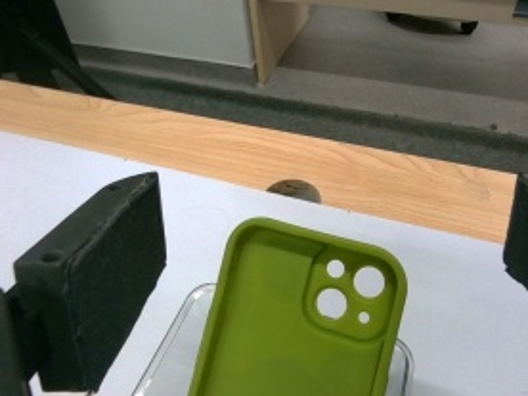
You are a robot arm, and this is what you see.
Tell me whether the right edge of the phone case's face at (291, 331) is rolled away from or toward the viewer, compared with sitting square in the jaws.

toward

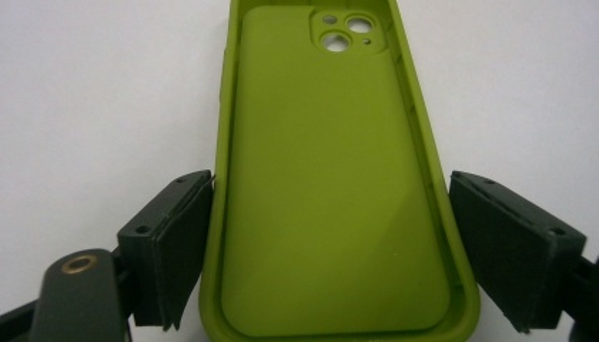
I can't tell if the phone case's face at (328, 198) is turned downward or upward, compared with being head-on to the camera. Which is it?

up

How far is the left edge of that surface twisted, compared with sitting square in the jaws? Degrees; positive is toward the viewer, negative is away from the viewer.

1

